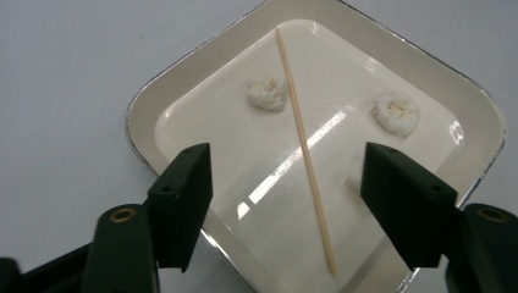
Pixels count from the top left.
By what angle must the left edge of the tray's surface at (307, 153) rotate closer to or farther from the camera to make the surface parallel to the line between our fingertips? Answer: turn it closer to the camera by 1°
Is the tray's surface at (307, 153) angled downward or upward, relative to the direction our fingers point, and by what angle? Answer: upward by 41°
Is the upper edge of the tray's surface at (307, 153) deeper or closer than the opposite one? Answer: deeper
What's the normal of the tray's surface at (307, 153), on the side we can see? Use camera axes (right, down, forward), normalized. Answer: [-0.02, -0.40, -0.92]
